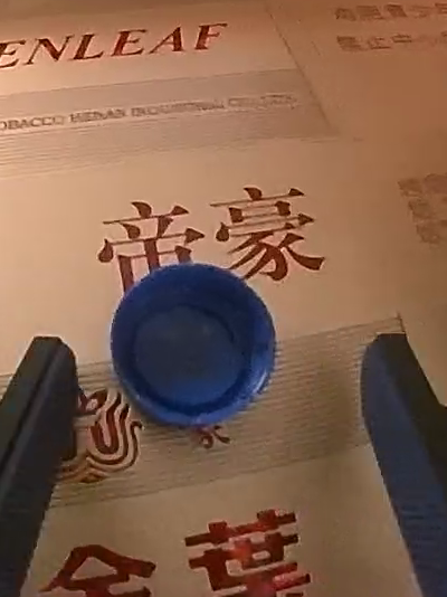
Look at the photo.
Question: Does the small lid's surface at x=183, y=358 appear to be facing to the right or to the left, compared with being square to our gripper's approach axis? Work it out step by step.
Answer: Normal (right, down, forward): x=0.17, y=-0.24, z=-0.96
Fingers: x=-0.01, y=-0.43, z=0.90
Result: to the right

